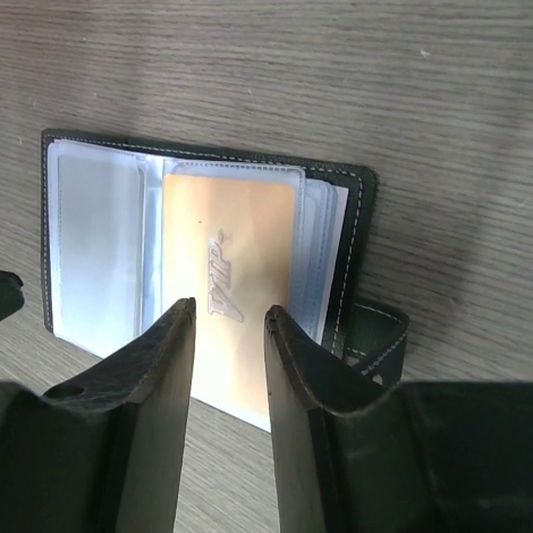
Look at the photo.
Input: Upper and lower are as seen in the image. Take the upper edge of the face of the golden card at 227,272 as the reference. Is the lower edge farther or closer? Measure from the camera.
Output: Farther
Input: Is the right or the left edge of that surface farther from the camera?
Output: Left
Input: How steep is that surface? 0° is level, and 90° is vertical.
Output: 4°
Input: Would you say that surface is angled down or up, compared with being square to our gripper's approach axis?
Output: Up
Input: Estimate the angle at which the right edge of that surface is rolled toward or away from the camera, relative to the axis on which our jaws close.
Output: Toward by 29°
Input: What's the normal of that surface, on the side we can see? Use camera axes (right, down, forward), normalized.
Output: x=-0.42, y=0.22, z=-0.88
